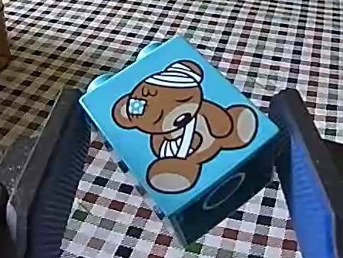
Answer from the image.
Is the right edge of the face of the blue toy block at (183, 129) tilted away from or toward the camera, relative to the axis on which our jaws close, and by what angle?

7 degrees toward the camera

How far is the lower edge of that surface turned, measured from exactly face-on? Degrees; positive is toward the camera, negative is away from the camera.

28

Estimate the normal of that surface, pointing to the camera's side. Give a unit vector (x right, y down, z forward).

x=-0.13, y=-0.46, z=-0.88

